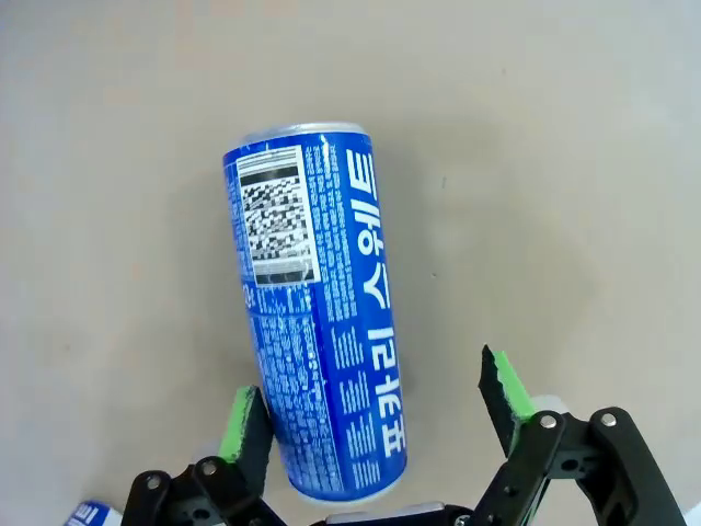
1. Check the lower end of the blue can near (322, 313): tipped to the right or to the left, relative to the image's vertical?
To the right
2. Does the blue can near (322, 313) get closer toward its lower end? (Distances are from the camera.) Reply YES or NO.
NO
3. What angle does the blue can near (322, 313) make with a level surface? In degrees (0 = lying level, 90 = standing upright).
2 deg
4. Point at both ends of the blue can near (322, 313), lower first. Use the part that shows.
(357, 499) and (293, 125)
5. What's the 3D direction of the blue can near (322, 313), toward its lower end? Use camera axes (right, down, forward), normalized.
x=0.15, y=0.98, z=0.09
